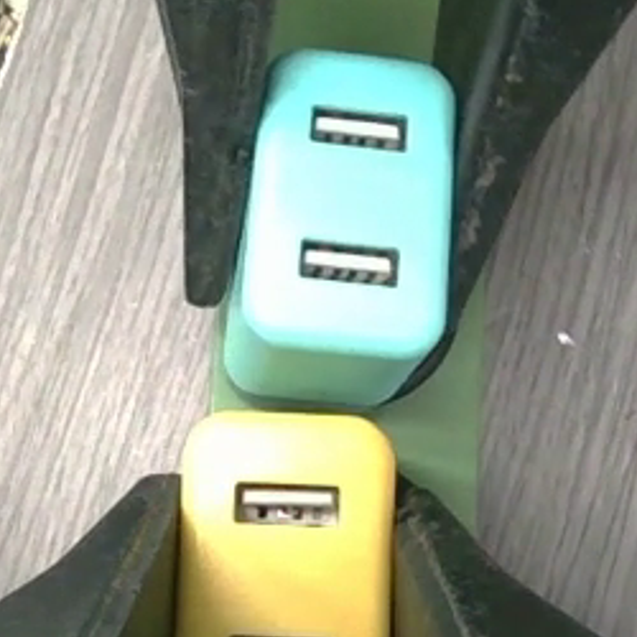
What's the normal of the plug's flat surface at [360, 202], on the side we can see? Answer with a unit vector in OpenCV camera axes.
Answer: [0.11, -0.23, -0.97]
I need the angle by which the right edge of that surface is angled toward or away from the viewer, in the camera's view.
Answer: Away by 9 deg.
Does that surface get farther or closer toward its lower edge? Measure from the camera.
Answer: Closer.
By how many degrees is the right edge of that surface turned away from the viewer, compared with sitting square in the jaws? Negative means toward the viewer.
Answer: 6
